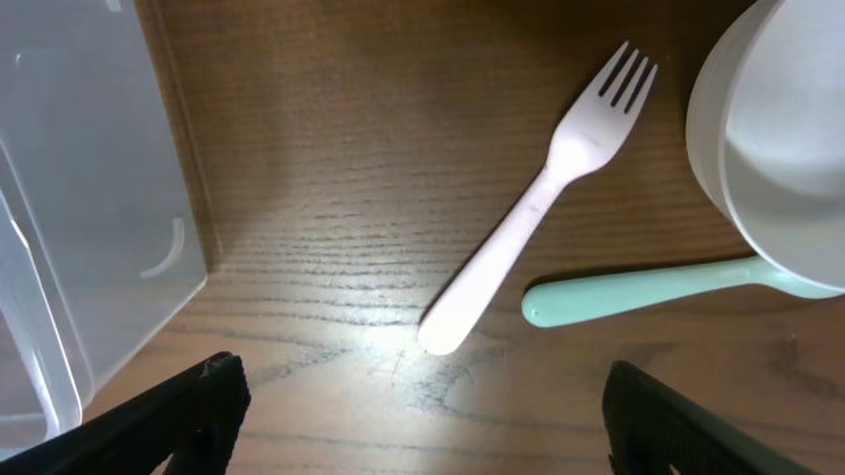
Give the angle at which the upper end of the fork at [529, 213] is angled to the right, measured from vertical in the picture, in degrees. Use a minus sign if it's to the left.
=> 36
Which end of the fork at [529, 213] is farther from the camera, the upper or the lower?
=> the lower end
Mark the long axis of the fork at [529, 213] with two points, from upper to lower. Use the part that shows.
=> [646, 54] and [428, 351]
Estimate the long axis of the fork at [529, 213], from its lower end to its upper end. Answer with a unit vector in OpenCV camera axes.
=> [0.50, -0.79, -0.36]
